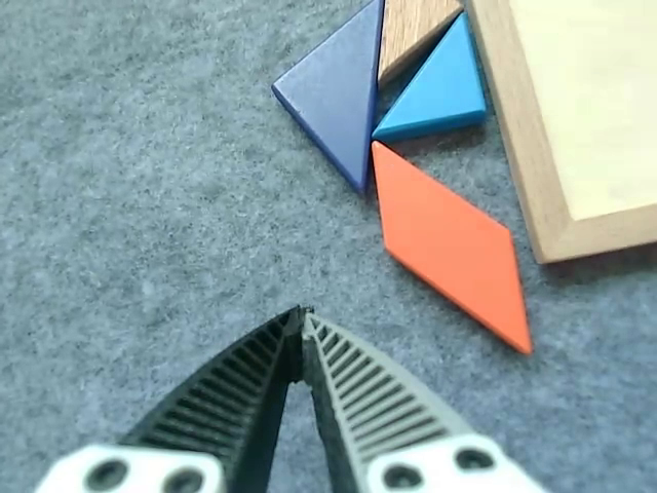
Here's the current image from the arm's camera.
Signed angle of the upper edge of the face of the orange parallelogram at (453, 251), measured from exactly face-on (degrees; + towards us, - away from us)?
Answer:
-8
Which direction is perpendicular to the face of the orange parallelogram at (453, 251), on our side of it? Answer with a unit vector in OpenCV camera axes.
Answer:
x=-0.21, y=-0.14, z=-0.97
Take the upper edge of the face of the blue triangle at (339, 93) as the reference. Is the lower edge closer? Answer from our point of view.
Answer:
yep
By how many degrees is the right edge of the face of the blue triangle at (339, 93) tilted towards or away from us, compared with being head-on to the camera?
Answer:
11 degrees towards us
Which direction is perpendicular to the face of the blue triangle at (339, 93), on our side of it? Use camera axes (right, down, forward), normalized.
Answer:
x=-0.20, y=-0.14, z=-0.97
